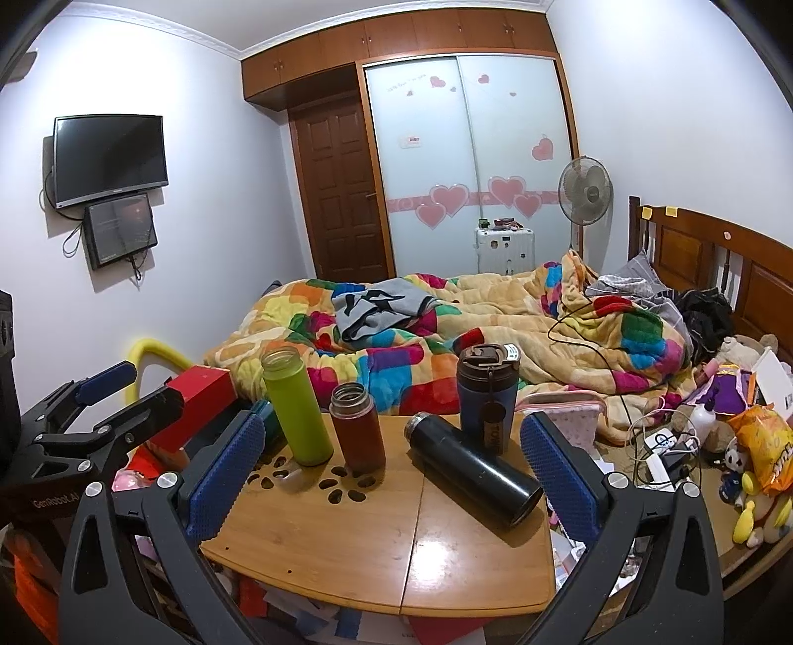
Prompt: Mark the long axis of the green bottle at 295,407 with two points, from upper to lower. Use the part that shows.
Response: 277,348 and 316,465

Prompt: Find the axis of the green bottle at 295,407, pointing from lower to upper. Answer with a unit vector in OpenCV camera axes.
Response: [-0.13, -0.94, -0.32]

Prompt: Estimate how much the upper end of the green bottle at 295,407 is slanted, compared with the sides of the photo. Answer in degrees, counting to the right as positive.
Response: -18

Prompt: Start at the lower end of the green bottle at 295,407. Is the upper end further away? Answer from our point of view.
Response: No

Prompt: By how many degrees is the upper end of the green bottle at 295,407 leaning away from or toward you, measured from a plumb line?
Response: 4 degrees away

